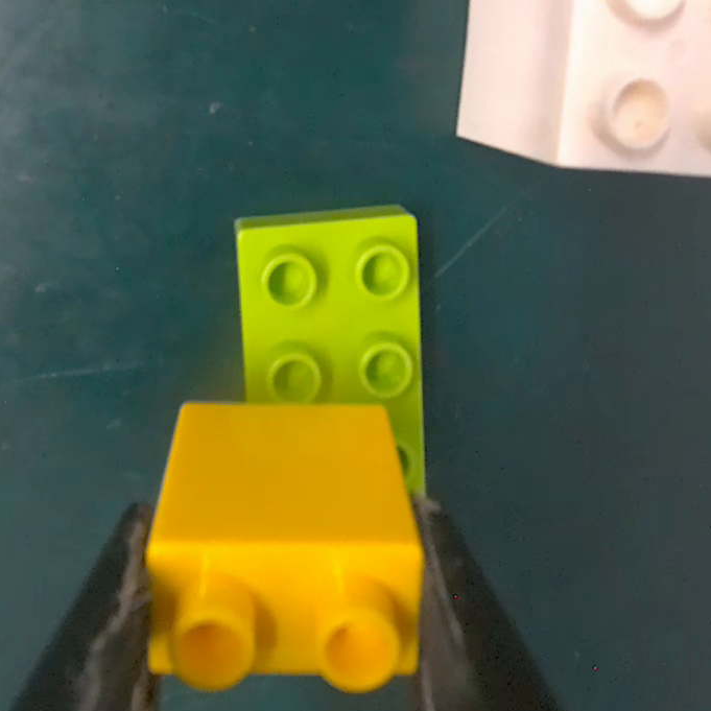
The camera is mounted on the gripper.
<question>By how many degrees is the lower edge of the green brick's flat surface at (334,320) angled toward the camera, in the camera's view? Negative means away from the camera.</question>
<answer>-16</answer>
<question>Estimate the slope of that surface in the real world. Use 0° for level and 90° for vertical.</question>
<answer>3 deg</answer>
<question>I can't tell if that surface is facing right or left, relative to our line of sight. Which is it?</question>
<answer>Right</answer>
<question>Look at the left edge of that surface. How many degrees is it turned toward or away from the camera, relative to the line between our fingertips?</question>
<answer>7 deg toward</answer>
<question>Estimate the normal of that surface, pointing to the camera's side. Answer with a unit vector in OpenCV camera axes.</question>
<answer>x=0.25, y=0.31, z=-0.92</answer>
